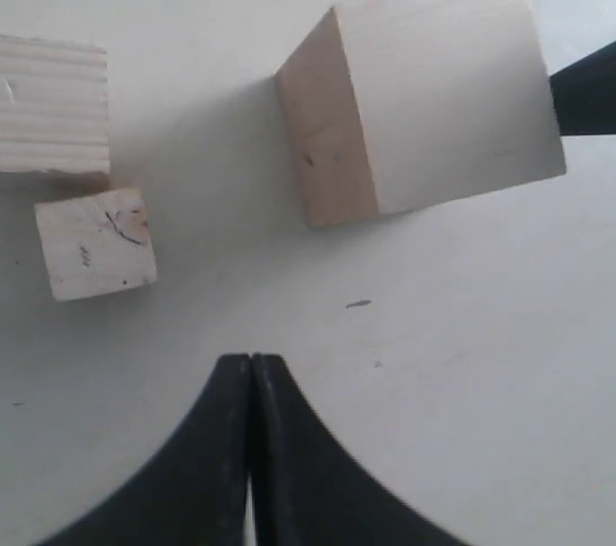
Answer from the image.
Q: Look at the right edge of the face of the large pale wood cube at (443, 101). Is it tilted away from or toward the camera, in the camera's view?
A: away from the camera
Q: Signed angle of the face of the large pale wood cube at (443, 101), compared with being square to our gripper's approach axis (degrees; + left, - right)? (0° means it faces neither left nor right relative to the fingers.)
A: -9
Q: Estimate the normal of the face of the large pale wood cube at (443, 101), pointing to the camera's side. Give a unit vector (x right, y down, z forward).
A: x=0.24, y=0.09, z=-0.97
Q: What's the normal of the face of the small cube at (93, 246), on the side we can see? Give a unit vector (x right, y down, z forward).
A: x=0.33, y=0.02, z=-0.94
